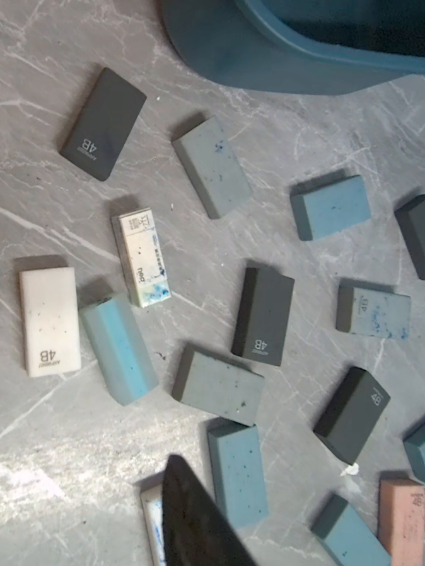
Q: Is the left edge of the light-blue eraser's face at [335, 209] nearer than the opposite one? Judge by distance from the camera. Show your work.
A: Normal (right, down, forward): [0.57, 0.06, -0.82]
Result: Yes.
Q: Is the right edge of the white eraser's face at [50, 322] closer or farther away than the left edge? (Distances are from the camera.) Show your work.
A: Normal (right, down, forward): [0.57, 0.04, -0.82]
Result: Farther away.
